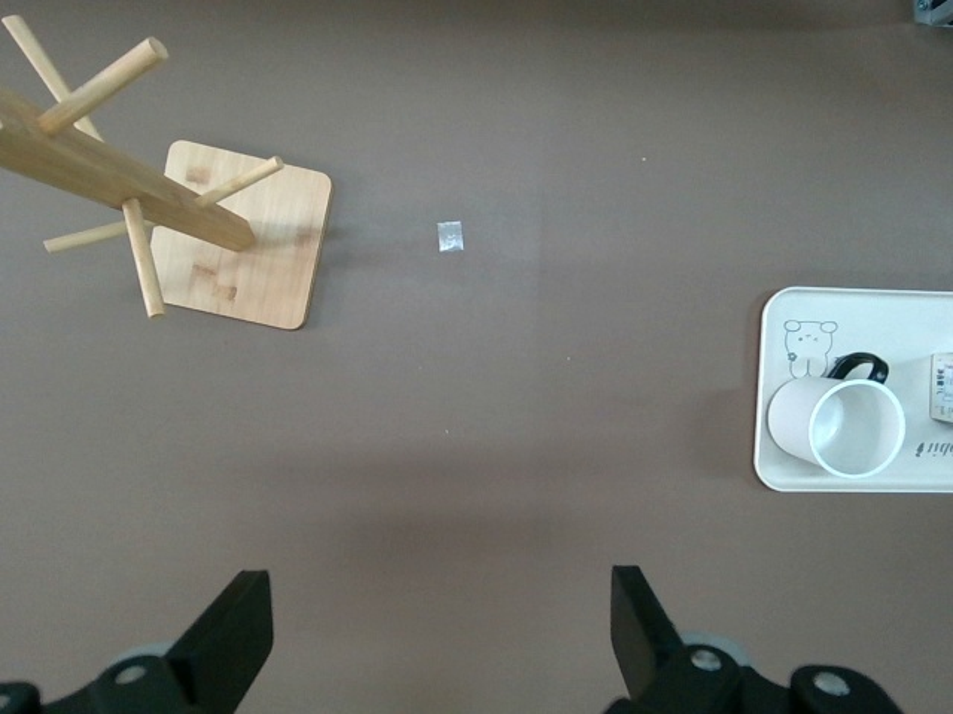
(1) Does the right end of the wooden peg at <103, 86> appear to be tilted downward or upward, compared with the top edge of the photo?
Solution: Upward
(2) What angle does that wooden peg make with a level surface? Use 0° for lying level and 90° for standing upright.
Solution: 21°
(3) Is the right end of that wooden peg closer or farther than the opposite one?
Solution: Closer
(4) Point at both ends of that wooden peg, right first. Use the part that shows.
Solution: <162, 44> and <41, 129>
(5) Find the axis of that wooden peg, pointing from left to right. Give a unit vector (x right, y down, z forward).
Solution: [0.89, -0.32, -0.34]
